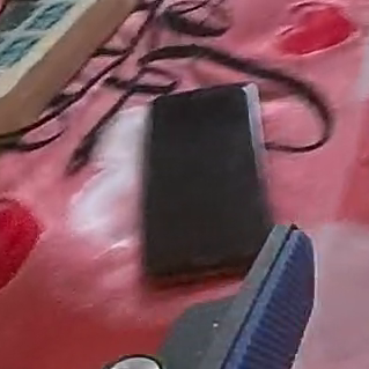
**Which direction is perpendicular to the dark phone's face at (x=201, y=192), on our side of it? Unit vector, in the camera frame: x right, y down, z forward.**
x=-0.29, y=-0.67, z=-0.68

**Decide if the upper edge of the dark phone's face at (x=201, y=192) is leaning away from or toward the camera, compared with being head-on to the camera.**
Away from the camera

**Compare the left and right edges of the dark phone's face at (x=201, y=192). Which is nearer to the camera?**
The right edge

